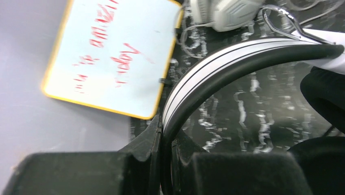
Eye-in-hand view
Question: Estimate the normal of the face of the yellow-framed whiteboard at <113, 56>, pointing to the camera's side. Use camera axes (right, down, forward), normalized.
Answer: (0.39, 0.06, -0.92)

